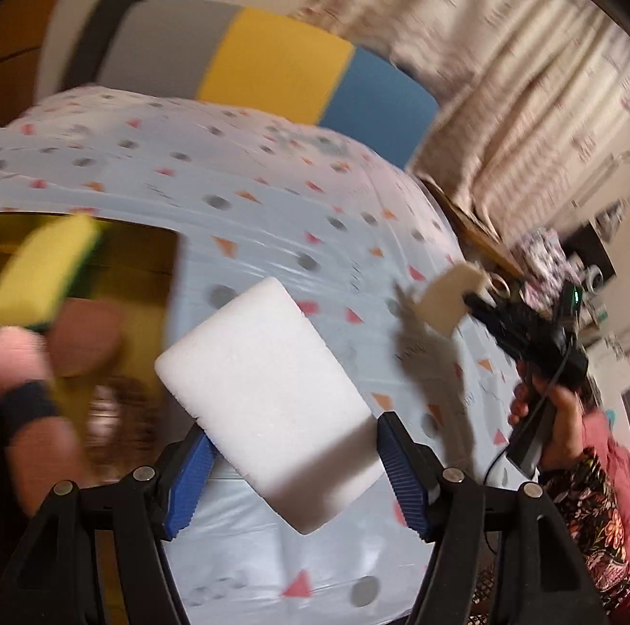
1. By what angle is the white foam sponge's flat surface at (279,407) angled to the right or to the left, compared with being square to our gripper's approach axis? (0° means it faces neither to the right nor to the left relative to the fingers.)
16° right
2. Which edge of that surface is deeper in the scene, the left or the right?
right
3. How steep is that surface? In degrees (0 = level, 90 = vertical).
30°
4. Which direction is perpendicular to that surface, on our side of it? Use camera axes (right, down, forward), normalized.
x=0.33, y=-0.17, z=-0.93
